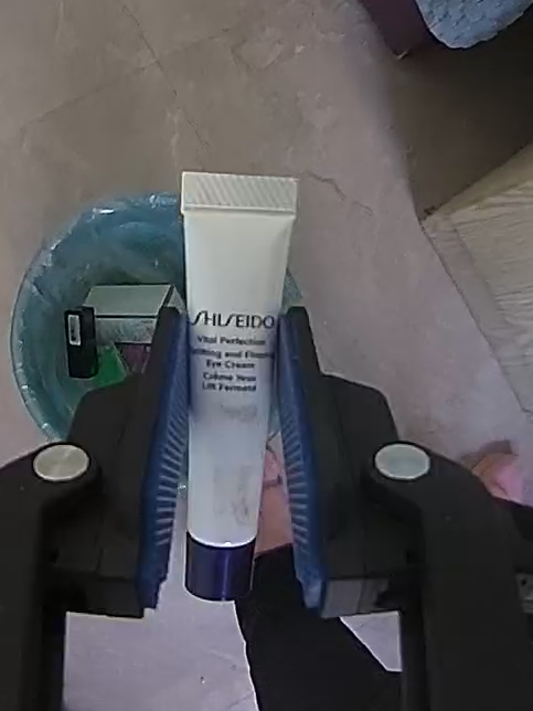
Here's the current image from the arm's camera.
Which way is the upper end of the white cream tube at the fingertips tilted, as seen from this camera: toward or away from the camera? Toward the camera.
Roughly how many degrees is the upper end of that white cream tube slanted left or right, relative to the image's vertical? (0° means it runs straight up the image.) Right by 4 degrees.
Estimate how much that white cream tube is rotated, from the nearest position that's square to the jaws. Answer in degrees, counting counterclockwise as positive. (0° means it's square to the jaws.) -4
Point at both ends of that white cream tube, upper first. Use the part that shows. (247, 175) and (216, 599)
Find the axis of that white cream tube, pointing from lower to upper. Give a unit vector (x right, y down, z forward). (0.07, -0.96, -0.27)
